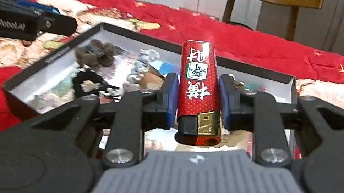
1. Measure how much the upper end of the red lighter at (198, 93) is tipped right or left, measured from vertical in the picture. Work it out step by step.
Ends: upper (197, 40); lower (200, 145)
Result: 2 degrees left
